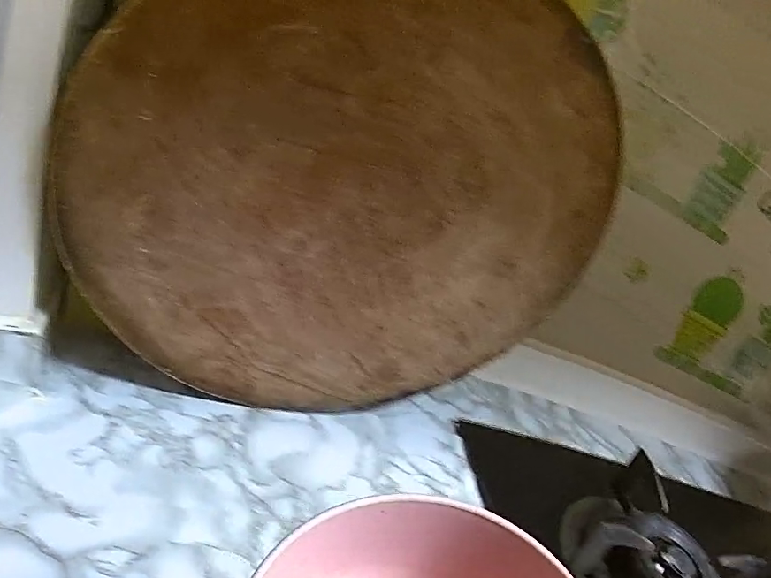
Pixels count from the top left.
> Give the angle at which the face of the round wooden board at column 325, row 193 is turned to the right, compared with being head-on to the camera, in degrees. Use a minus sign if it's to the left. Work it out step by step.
Normal (right, down, forward): [0.28, 0.53, -0.80]
Result: 14
